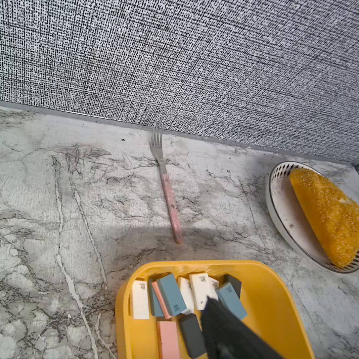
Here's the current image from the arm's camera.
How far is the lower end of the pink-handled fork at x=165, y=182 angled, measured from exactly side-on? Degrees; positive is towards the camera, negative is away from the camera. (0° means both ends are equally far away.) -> 25
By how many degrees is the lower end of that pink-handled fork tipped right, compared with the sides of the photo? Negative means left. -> 14
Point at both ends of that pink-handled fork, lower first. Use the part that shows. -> x=181, y=243 and x=151, y=123
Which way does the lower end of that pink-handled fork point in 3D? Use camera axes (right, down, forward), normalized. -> x=0.25, y=0.88, z=-0.40
